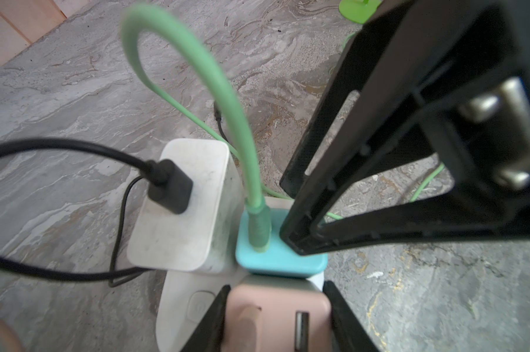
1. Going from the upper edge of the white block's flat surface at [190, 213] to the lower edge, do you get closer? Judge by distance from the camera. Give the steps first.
Normal (right, down, forward): (-0.05, -0.43, -0.90)
Result: yep
